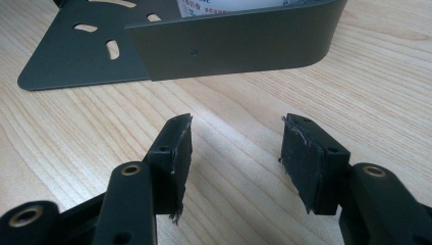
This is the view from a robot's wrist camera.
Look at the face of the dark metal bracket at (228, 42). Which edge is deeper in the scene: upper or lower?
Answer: Lower.
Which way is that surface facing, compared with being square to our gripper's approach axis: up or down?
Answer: Down.
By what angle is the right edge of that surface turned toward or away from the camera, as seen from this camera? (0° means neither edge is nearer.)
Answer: 5° away.
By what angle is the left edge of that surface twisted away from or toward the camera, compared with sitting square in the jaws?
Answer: 1° toward.
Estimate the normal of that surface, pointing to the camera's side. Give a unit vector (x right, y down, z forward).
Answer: (0.03, 0.86, -0.51)
